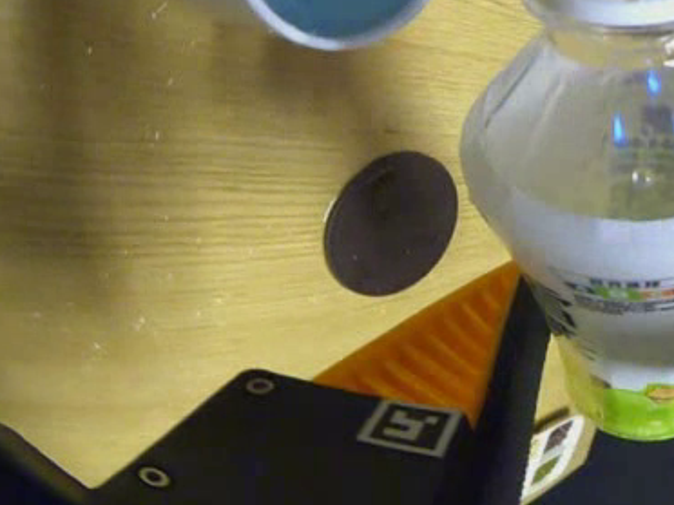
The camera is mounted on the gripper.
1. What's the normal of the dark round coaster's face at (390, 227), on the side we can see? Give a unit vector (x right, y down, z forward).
(0.58, 0.46, -0.68)
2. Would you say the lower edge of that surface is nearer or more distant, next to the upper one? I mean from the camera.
More distant.
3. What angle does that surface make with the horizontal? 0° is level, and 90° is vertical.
3°.
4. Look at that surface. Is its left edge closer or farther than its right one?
Closer.
